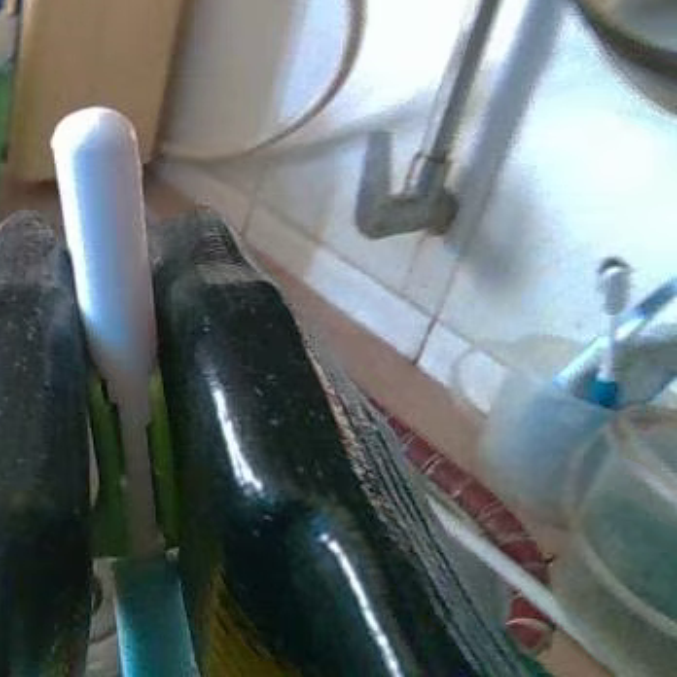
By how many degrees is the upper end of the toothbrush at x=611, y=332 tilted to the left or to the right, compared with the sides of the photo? to the right by 5 degrees
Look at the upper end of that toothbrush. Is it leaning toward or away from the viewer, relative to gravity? toward the viewer
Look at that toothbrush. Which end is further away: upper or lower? the lower end
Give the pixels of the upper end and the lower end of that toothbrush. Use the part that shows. x=617, y=257 and x=605, y=407
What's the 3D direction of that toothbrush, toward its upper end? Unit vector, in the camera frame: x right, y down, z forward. (-0.09, -0.71, -0.70)
